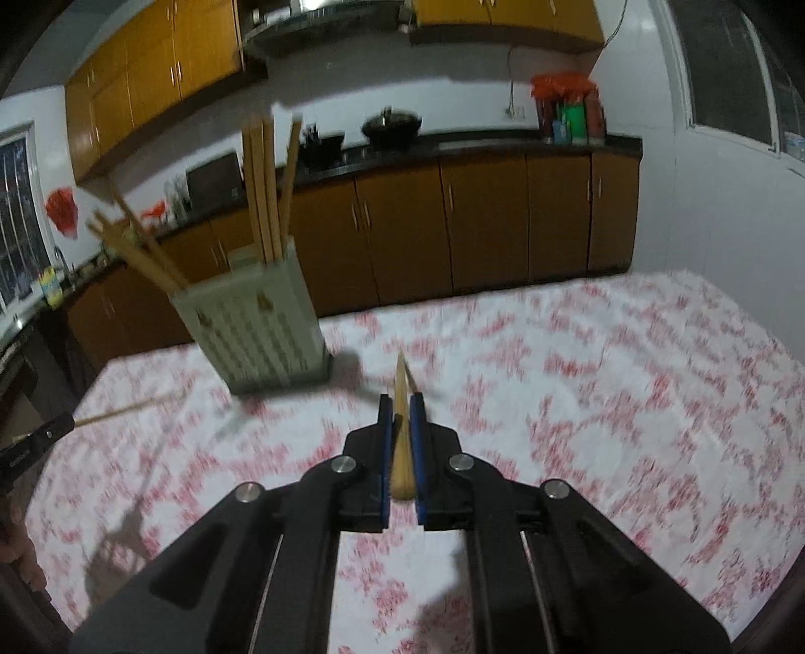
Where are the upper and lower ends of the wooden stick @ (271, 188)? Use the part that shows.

(268, 117) and (278, 261)

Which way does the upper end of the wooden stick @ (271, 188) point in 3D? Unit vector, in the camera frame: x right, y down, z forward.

(0.20, -0.55, -0.81)

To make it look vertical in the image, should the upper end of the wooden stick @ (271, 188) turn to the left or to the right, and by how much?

Turn it 4° right

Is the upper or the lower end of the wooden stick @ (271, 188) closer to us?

Upper

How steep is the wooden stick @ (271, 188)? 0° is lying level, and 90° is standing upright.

61°

